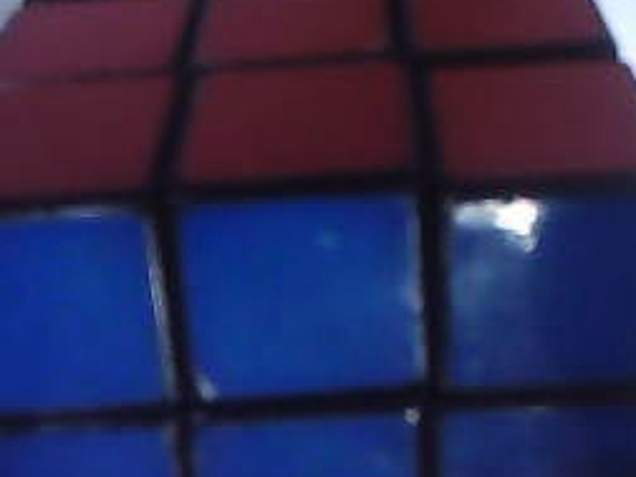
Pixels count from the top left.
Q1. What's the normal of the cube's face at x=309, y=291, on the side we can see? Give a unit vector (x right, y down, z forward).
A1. (-0.04, 0.59, -0.81)

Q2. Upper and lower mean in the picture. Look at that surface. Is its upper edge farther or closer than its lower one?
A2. Closer.

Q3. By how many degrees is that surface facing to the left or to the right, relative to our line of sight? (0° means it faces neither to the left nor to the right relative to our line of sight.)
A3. 3 degrees to the left.

